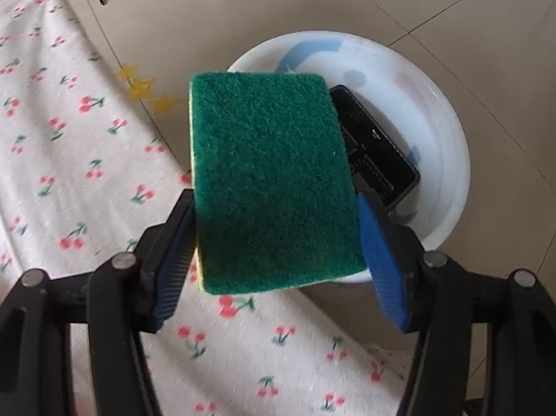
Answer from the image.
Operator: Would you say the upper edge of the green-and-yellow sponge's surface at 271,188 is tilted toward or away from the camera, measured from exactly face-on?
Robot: Away
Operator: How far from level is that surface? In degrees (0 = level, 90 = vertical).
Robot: 6°
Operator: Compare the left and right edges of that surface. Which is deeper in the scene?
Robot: Right
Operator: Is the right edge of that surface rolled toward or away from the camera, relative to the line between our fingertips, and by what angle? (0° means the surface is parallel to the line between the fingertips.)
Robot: Away by 10°
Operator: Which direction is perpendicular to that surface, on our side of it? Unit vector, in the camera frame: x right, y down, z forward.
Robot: (0.19, -0.17, -0.97)
